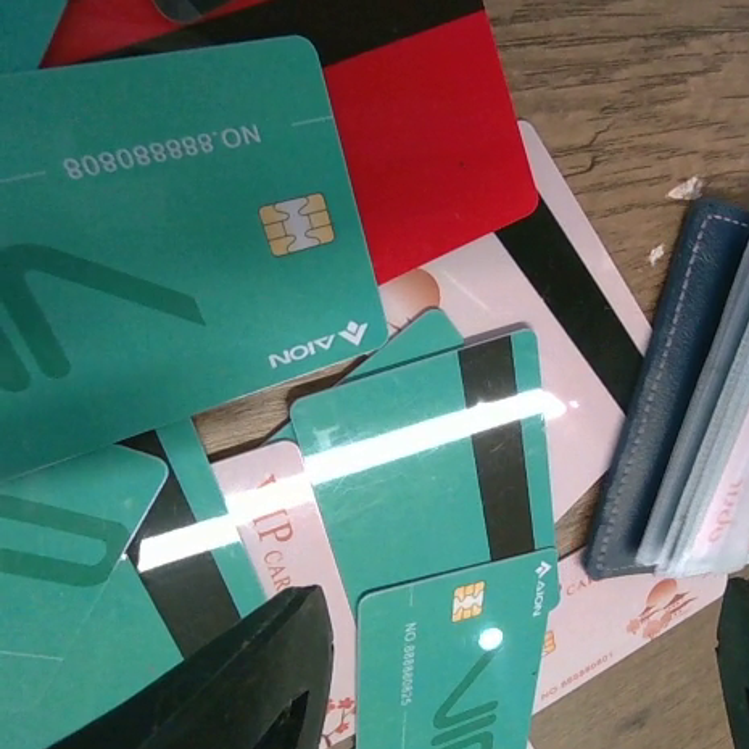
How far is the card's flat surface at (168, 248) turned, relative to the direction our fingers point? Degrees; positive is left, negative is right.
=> -30
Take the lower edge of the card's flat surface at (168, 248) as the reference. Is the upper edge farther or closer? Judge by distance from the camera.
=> closer
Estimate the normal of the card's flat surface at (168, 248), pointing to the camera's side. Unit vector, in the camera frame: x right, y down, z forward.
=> x=0.31, y=0.33, z=-0.89
